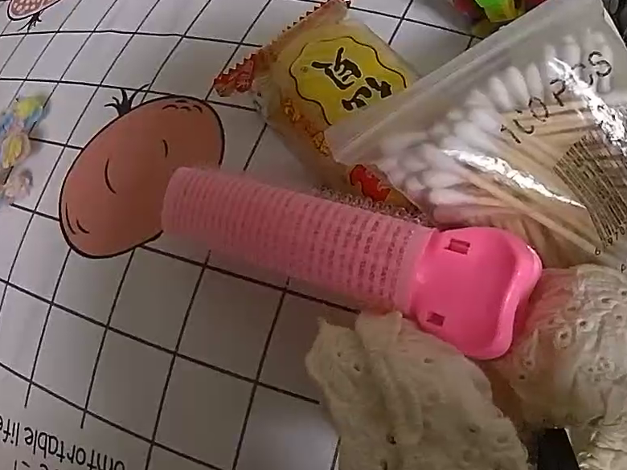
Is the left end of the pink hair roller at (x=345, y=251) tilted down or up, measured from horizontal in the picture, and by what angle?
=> Up by 18°.
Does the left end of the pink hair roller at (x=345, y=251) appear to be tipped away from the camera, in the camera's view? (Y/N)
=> Y
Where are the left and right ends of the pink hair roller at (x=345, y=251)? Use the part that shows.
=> (x=164, y=195) and (x=528, y=311)
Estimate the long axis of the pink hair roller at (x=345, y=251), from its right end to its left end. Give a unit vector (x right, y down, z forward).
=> x=-0.84, y=-0.26, z=0.48
